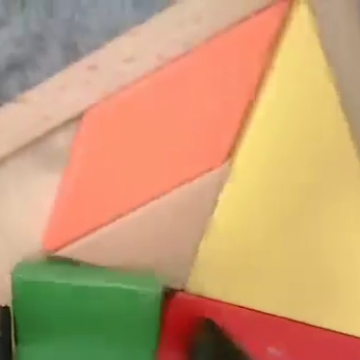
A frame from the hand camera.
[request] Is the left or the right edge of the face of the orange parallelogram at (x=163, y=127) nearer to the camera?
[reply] The left edge.
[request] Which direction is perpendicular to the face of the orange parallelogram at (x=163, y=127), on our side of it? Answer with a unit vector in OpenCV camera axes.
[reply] x=0.25, y=0.21, z=-0.95
